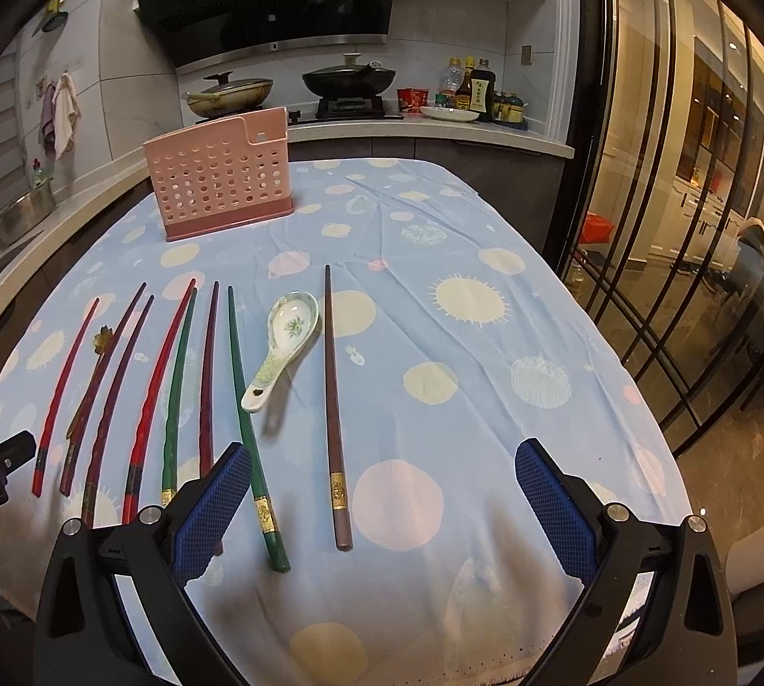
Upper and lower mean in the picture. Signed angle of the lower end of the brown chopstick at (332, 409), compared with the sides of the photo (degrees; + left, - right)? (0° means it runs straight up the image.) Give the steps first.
Ends: lower (345, 551); upper (327, 265)
Result: -3
